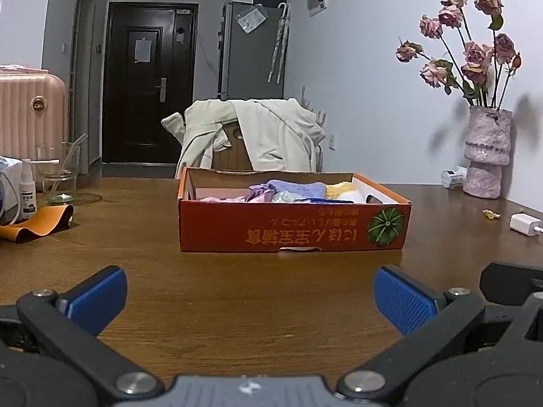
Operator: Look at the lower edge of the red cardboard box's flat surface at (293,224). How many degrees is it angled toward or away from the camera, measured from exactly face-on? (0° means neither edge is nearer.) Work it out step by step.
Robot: Normal (right, down, forward): [0.18, 0.33, -0.93]
Result: 23 degrees away from the camera
